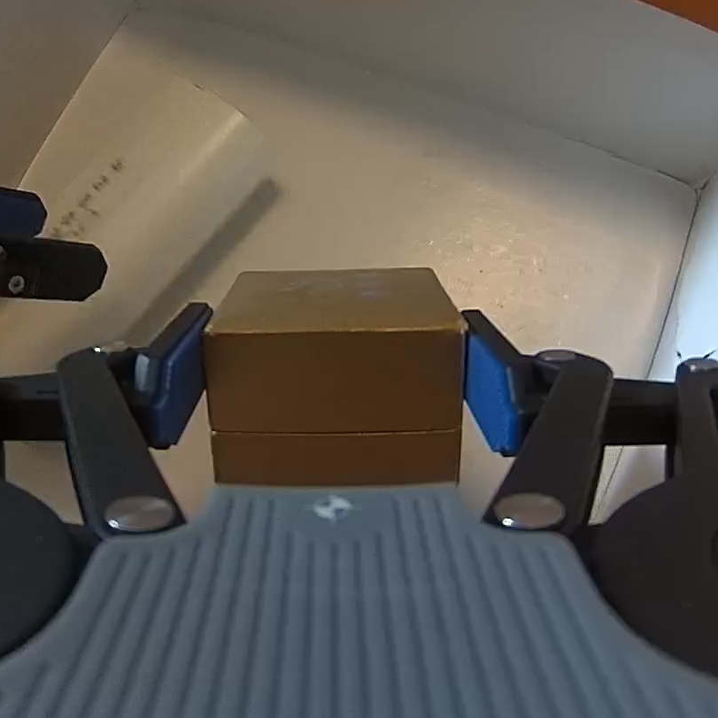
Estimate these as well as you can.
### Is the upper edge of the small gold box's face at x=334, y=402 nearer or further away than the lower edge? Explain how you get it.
Normal (right, down, forward): (0.04, 0.38, -0.92)
Result: nearer

